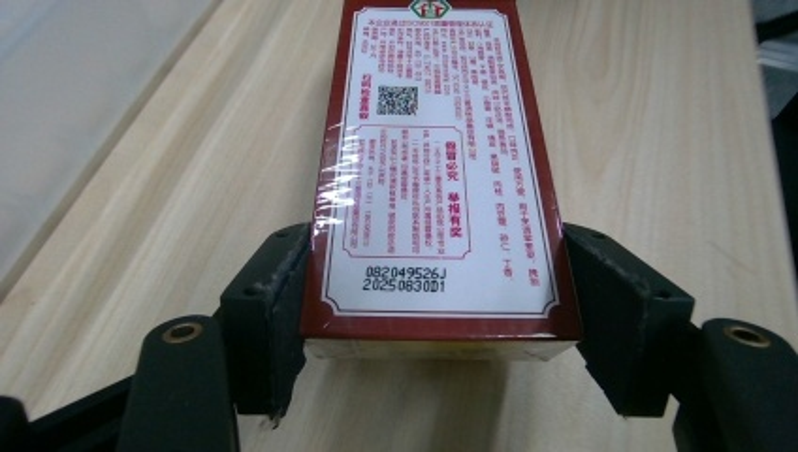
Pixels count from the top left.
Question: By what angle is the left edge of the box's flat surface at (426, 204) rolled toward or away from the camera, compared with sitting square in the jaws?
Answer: 0 deg

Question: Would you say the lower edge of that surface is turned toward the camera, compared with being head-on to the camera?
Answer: yes

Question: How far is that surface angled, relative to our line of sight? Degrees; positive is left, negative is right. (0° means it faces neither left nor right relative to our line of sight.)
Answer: -4

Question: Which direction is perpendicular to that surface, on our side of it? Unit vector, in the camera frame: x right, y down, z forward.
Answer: x=0.00, y=-0.48, z=-0.88

